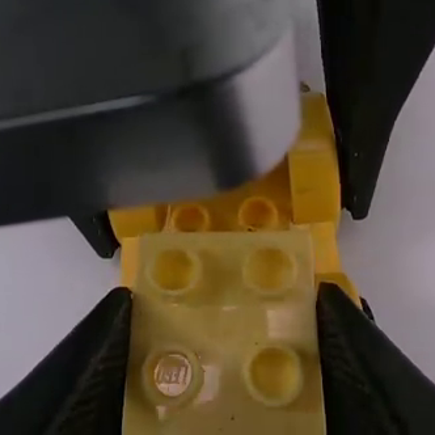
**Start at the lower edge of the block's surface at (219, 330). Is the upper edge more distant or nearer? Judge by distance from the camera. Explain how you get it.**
Normal (right, down, forward): x=-0.04, y=-0.36, z=-0.93
Result: More distant

